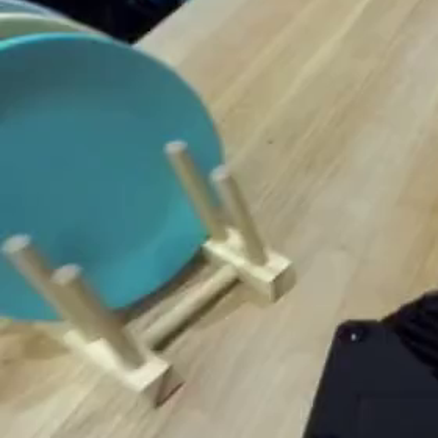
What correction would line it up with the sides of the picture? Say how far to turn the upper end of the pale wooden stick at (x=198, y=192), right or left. Turn it right by 27°.
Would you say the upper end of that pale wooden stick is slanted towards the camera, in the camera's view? Yes.
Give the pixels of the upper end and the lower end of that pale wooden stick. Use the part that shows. (x=172, y=142) and (x=222, y=240)
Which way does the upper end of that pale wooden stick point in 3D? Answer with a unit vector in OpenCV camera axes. x=-0.31, y=-0.70, z=-0.65
